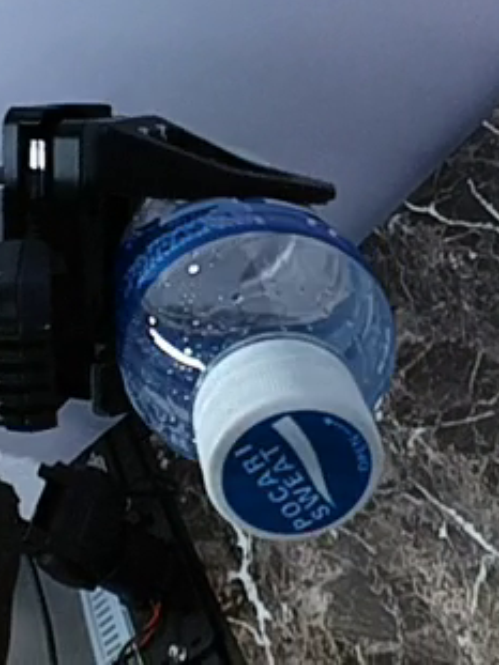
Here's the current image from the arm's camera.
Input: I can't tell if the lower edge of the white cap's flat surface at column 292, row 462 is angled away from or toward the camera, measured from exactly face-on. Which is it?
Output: away from the camera
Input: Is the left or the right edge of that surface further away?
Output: the right edge
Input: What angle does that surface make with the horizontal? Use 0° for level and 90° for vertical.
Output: 72°
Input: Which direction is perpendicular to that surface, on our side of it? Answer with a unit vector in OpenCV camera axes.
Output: x=0.10, y=0.34, z=-0.94
